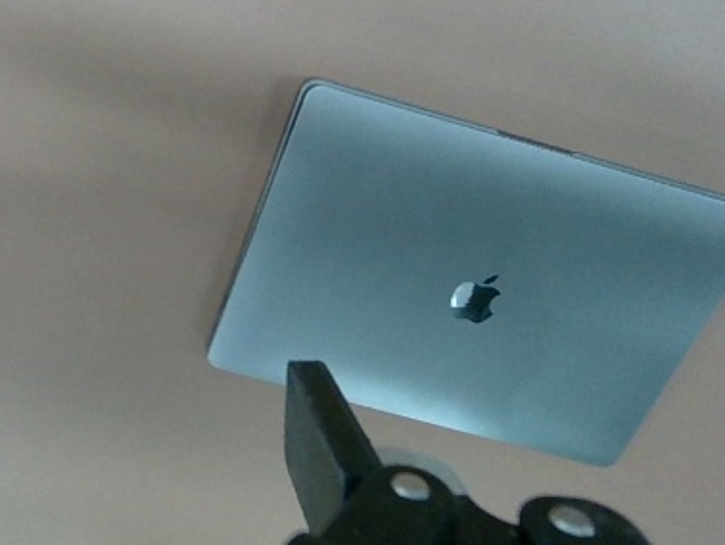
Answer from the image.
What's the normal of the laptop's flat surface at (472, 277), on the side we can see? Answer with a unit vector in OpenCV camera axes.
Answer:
x=0.25, y=0.47, z=-0.85
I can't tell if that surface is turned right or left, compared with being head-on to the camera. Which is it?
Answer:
Right
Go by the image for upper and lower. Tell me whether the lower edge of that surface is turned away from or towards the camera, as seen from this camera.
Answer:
Away
